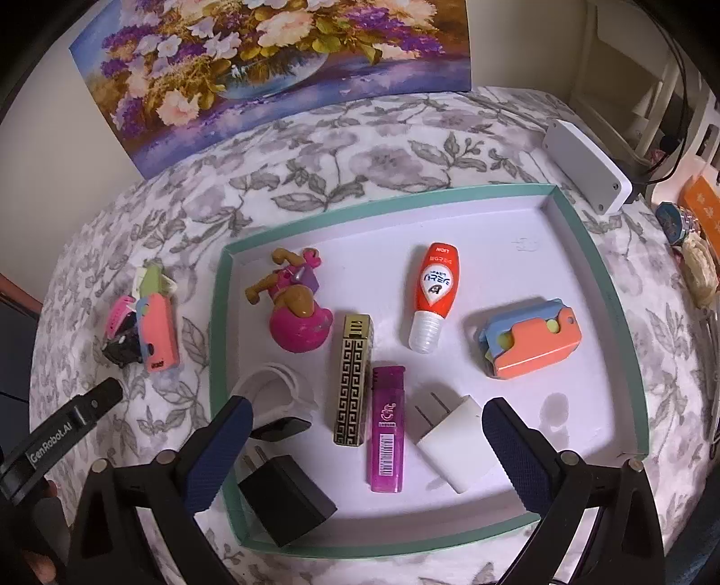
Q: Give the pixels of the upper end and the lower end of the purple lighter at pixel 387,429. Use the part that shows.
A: 386,366 and 386,492
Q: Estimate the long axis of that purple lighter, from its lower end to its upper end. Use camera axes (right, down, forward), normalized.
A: (0.01, -0.92, 0.40)
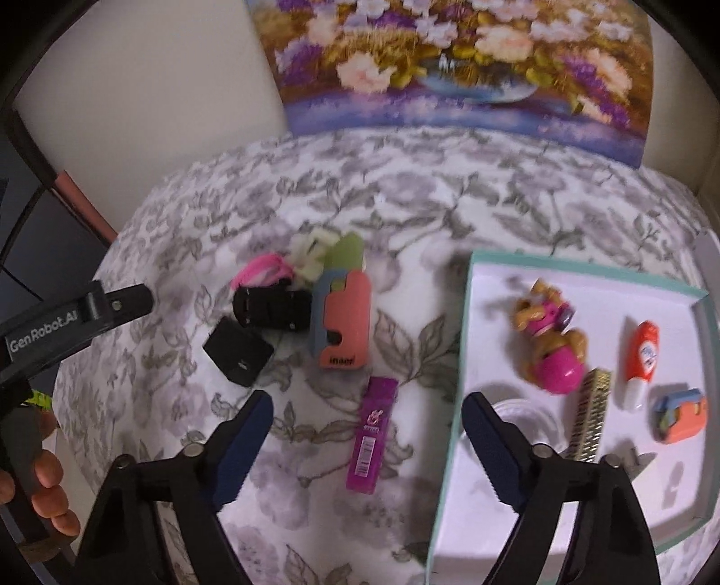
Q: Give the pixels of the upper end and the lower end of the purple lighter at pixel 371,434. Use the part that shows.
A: 382,376 and 359,492
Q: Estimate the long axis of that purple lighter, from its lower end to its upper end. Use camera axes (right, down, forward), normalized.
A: (0.19, -0.85, 0.49)
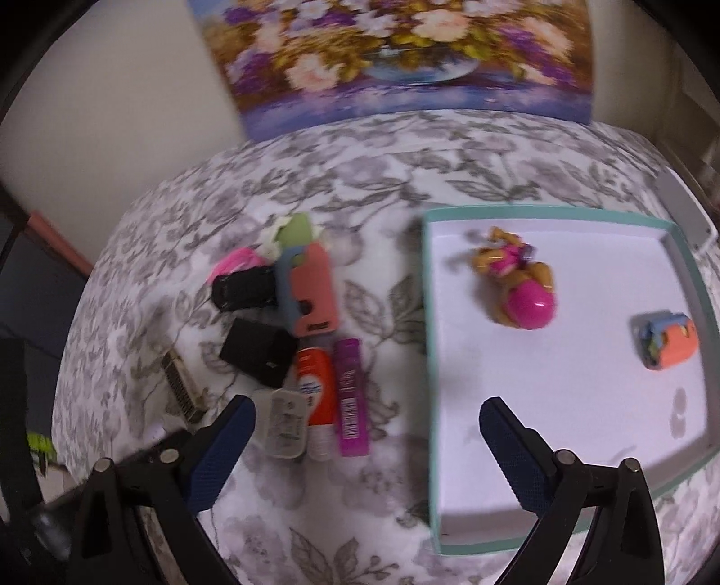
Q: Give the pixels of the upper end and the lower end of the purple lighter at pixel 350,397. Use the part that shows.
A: 345,338 and 356,456
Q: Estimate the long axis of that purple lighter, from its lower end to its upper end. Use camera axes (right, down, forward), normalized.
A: (-0.09, -0.85, 0.51)
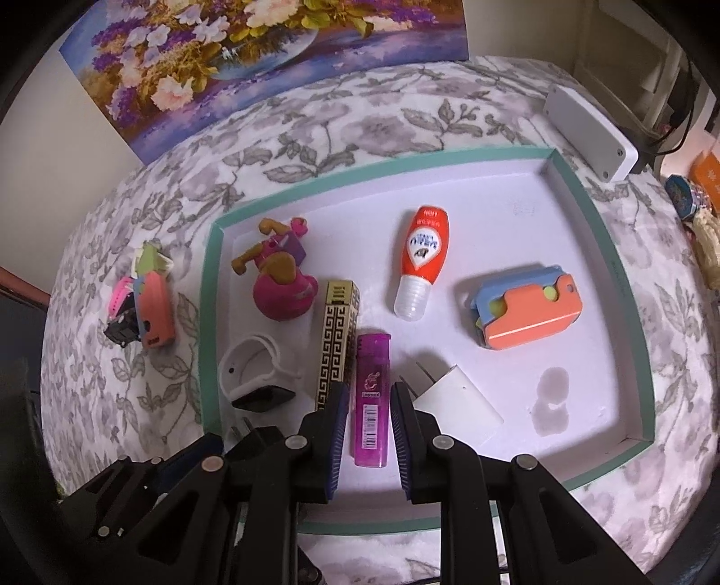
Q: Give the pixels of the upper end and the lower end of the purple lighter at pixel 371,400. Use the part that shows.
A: 372,333 and 371,467
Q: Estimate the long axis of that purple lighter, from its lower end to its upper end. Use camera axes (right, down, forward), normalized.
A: (0.01, -0.95, 0.30)
